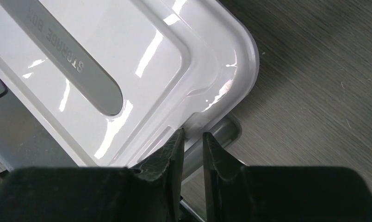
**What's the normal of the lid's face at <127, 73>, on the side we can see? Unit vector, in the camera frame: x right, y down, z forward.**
(-0.42, 0.28, -0.86)

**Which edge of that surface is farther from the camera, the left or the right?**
The left edge

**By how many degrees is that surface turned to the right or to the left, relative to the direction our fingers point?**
25° to the left

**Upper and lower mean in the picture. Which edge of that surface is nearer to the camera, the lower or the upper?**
The upper edge

